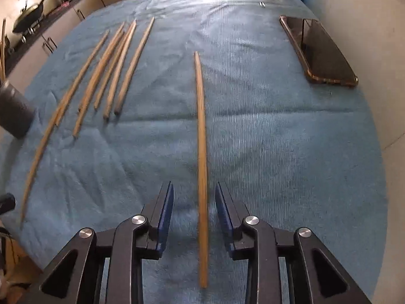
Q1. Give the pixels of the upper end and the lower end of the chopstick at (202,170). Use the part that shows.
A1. (198,51) and (204,287)

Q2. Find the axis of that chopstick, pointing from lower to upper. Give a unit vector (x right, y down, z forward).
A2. [-0.03, -0.92, 0.40]

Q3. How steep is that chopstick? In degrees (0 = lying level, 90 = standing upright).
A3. 1 deg

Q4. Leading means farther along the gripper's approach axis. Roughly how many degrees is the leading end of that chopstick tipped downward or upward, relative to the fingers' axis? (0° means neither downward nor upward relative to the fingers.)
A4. 48 deg up

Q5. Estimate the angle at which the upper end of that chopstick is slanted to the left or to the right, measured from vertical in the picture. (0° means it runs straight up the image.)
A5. 1 deg left

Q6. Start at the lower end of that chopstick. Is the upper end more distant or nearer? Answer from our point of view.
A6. More distant

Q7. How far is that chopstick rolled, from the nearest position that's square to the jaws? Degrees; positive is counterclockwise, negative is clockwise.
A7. 0

